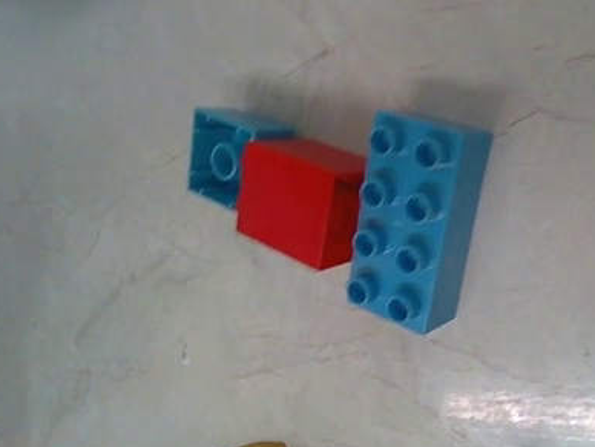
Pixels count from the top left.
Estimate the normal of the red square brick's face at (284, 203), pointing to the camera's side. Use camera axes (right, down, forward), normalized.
[-0.69, 0.13, -0.71]

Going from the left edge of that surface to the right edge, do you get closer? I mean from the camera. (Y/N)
Y

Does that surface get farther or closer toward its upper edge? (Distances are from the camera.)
Closer.

